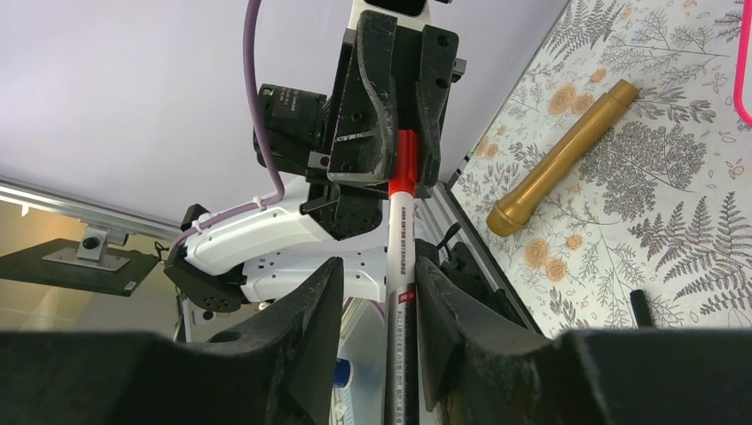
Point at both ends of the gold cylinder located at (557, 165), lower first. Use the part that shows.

(493, 232) and (632, 85)

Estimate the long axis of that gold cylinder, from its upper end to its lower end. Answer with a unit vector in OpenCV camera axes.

x=-0.52, y=0.72, z=0.47

